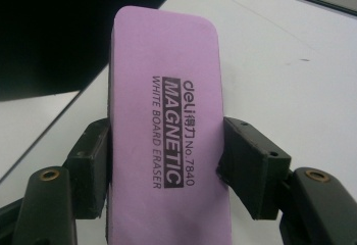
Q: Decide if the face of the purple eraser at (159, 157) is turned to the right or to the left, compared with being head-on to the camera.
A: right
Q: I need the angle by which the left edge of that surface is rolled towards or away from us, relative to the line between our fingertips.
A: towards by 11 degrees
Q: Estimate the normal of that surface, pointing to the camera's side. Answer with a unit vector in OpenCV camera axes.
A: x=0.34, y=-0.11, z=-0.94
